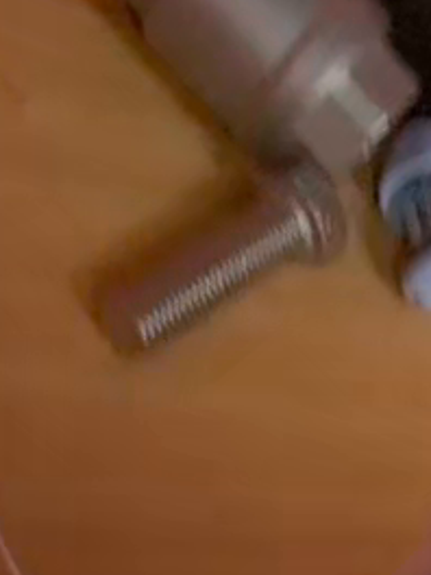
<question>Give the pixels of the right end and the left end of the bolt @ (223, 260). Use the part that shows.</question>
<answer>(339, 192) and (104, 329)</answer>
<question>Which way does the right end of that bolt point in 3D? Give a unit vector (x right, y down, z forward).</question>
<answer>[0.72, -0.45, 0.53]</answer>
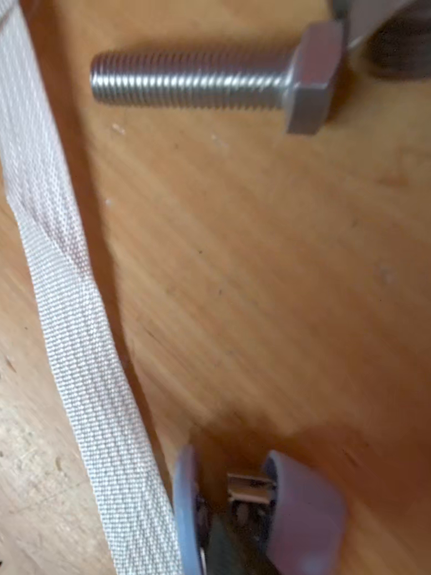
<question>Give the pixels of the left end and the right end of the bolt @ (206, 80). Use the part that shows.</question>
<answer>(90, 79) and (336, 82)</answer>
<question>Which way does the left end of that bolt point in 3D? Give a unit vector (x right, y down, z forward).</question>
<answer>[-0.95, -0.25, 0.19]</answer>
